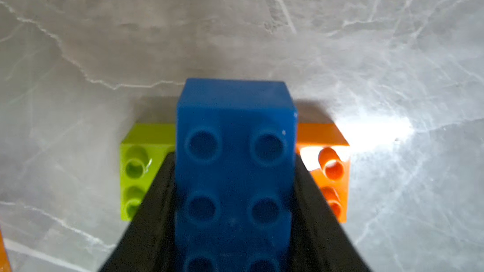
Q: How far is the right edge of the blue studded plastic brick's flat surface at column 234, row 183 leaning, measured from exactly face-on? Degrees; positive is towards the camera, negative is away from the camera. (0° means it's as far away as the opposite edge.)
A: -1
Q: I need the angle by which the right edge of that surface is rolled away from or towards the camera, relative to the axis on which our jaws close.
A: Away by 1°.
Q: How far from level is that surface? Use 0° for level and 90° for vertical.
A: 5°.
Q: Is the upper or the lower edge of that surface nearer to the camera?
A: Upper.
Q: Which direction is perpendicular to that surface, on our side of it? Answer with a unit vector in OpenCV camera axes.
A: x=0.04, y=0.36, z=-0.93
